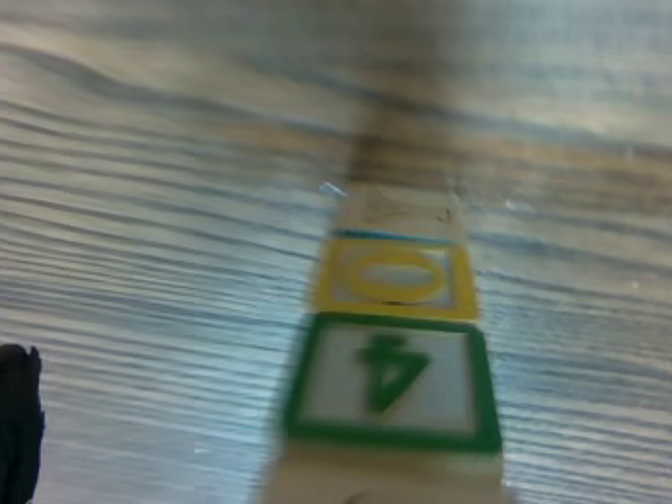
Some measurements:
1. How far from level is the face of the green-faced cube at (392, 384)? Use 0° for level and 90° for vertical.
88 degrees
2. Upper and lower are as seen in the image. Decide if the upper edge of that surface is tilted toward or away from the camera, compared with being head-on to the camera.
away from the camera
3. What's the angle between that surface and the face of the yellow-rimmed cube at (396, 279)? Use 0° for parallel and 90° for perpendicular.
1 degree
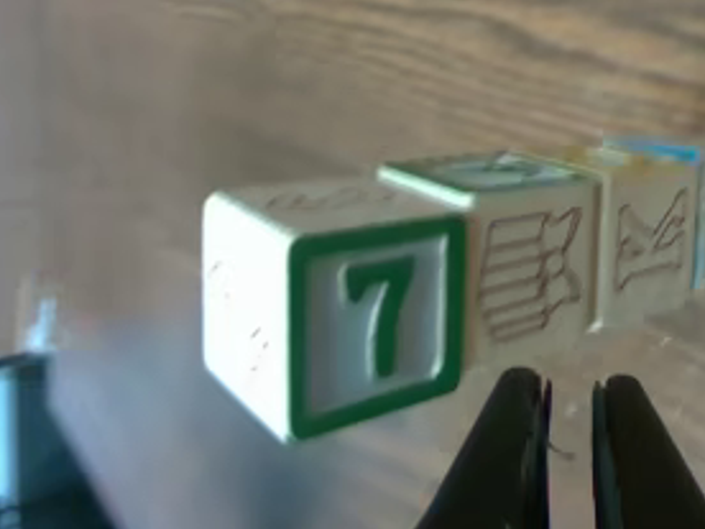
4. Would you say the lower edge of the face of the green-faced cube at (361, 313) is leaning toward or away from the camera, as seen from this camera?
away from the camera
